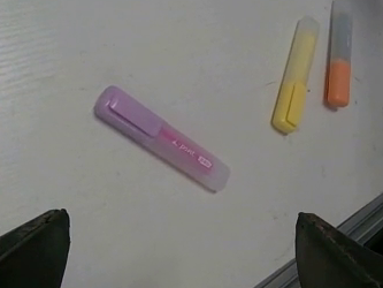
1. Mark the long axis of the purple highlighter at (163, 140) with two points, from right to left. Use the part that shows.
(226, 182) and (99, 97)
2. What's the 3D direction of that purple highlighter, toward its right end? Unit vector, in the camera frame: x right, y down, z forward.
x=0.73, y=0.50, z=0.47
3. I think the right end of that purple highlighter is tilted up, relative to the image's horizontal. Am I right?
no
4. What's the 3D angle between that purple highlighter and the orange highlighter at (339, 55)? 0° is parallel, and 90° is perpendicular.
78°
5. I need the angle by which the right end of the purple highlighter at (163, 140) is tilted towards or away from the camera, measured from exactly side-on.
25° away
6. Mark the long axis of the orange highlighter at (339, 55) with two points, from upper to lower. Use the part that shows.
(344, 1) and (335, 107)
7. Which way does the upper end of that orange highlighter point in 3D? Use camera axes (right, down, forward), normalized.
x=0.17, y=-0.93, z=0.32
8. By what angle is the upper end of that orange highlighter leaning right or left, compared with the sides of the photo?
5° right
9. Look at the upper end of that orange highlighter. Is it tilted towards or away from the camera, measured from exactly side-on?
away
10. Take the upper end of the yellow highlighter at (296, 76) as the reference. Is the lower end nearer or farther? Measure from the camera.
nearer
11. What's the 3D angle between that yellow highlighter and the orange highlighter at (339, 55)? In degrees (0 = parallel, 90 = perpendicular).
7°
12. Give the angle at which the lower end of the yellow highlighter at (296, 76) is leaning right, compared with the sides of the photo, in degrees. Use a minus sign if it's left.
-13
